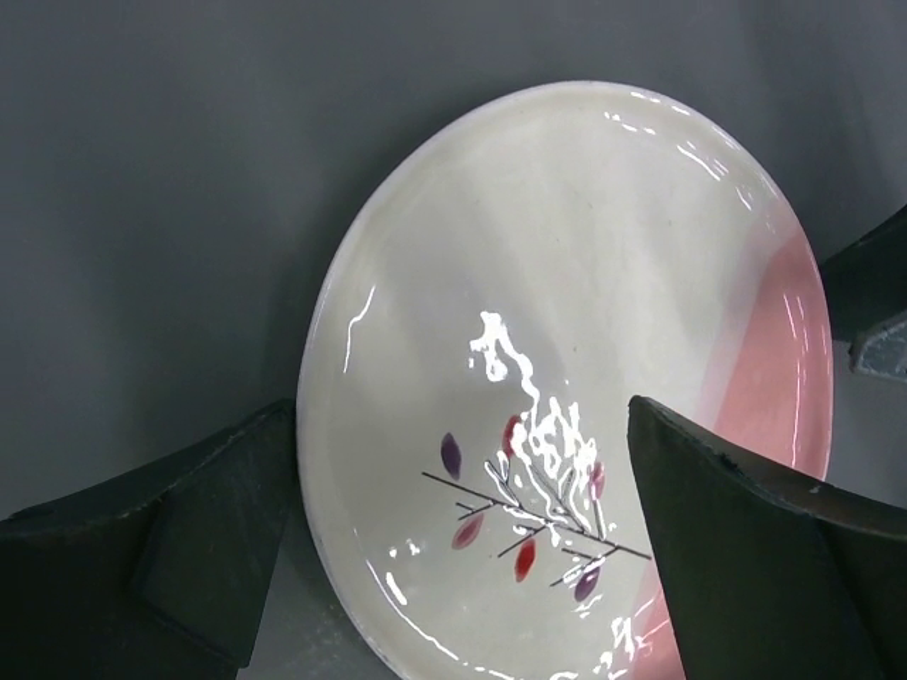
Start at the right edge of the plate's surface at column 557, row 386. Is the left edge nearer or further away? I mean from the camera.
Nearer

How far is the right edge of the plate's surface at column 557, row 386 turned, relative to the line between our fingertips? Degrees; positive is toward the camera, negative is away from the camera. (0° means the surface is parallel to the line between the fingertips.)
-26

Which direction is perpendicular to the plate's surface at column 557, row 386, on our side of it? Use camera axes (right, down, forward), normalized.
x=0.40, y=0.02, z=-0.92

